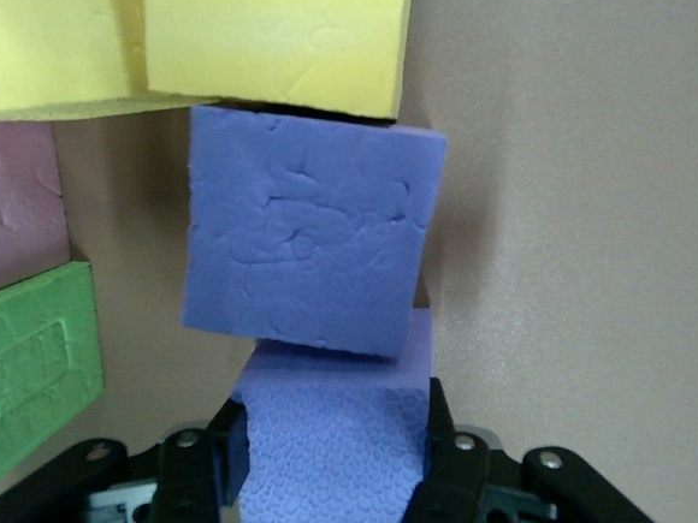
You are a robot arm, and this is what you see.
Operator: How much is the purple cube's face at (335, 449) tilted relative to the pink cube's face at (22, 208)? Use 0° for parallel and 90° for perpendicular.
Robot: 88°
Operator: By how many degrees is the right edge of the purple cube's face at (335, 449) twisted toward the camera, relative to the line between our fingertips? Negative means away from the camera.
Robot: 3
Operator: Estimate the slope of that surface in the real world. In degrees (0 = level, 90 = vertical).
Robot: 4°
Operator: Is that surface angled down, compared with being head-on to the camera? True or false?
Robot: True
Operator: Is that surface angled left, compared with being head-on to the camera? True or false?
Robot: True
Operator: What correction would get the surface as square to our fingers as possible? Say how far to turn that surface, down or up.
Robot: Turn it up by 6°
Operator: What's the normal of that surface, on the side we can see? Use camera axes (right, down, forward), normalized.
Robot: [-0.10, 0.23, -0.97]
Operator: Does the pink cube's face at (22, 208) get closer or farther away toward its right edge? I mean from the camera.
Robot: Farther away
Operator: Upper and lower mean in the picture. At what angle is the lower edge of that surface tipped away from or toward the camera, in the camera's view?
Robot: Away from the camera by 1°
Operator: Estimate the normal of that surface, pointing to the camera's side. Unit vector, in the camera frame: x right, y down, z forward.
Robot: [0.99, 0.04, -0.14]
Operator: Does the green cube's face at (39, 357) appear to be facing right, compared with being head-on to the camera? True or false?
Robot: True
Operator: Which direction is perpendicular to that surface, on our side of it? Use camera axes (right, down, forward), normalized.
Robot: [0.99, 0.06, -0.15]
